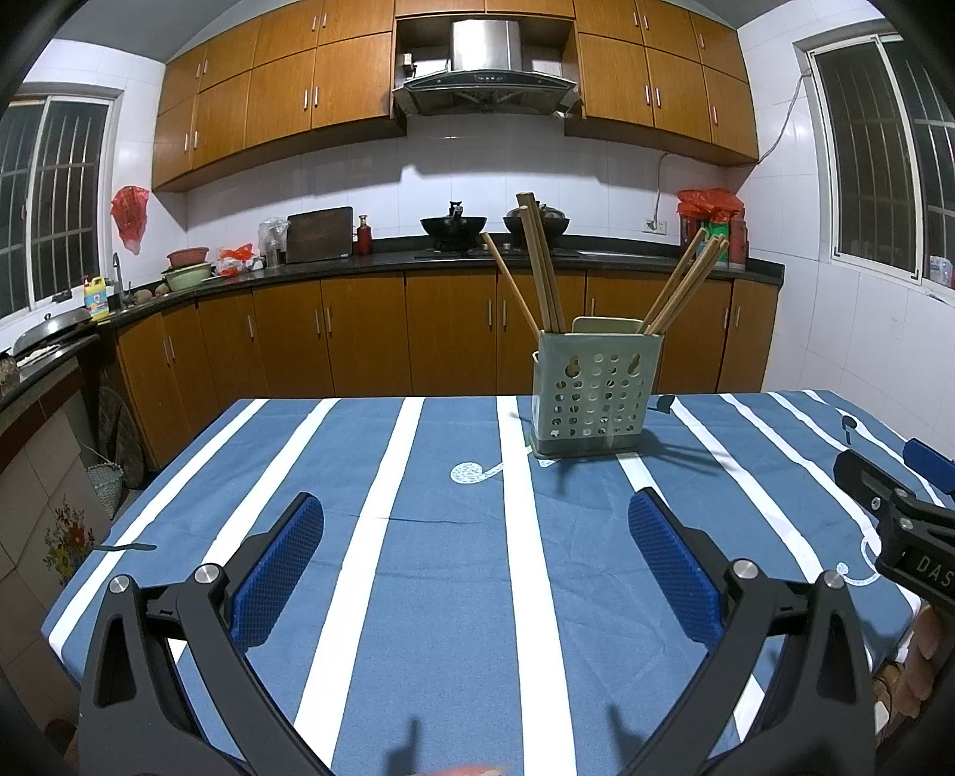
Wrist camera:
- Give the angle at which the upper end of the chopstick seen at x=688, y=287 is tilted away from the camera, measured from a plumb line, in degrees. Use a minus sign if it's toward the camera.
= -6
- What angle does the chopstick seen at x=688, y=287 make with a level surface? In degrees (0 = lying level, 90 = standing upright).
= 61°.
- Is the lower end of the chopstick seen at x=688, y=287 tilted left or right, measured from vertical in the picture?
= Left.
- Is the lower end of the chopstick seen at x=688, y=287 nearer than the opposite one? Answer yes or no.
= No.
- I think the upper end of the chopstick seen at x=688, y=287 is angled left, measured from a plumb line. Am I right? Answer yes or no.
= No.
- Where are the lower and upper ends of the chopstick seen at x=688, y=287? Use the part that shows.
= x=651, y=338 and x=723, y=236
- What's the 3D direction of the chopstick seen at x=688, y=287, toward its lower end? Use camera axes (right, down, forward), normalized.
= [-0.36, 0.66, 0.66]
